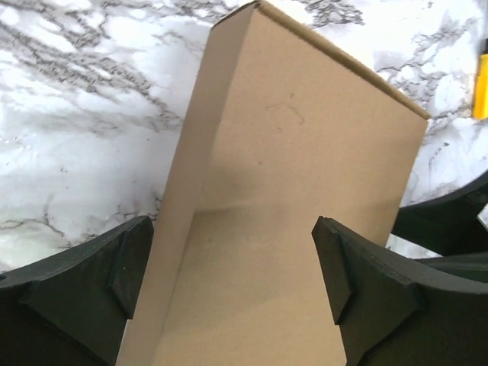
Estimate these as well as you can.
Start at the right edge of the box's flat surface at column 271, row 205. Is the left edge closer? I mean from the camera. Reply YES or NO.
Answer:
YES
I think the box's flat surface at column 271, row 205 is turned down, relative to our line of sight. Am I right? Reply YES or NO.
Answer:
YES
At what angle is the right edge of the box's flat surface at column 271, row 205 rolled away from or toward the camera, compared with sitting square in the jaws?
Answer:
Away by 29 degrees
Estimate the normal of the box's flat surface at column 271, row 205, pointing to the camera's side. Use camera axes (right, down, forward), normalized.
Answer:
x=0.47, y=0.21, z=-0.86
